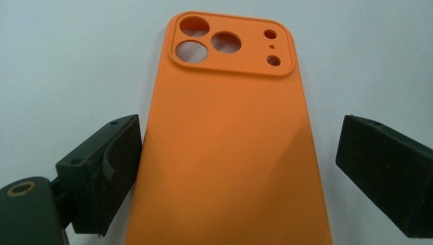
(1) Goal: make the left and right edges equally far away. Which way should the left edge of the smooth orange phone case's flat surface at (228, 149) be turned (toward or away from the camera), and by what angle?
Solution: Turn it 9 deg away from the camera.
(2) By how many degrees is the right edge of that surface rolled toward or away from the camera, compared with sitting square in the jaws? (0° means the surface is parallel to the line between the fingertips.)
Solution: 5 deg away from the camera.
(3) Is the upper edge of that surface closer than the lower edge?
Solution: No.
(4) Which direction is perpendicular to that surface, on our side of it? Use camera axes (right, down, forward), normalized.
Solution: [0.10, -0.44, -0.89]
